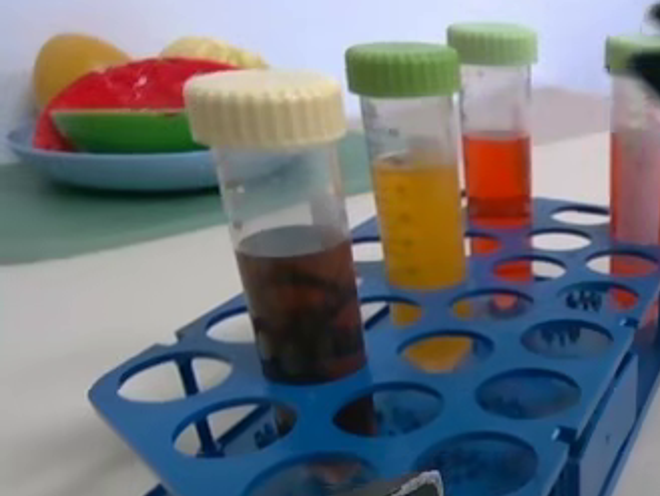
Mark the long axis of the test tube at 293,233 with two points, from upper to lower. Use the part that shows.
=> 264,70 and 320,382
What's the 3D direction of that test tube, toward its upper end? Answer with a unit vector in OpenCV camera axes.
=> [-0.10, -0.92, -0.38]
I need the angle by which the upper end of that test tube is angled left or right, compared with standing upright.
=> 1 deg right
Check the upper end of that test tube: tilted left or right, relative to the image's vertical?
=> Left
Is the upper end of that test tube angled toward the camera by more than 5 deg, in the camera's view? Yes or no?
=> Yes
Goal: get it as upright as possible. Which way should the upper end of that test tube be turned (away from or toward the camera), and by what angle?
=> Turn it 4 deg away from the camera
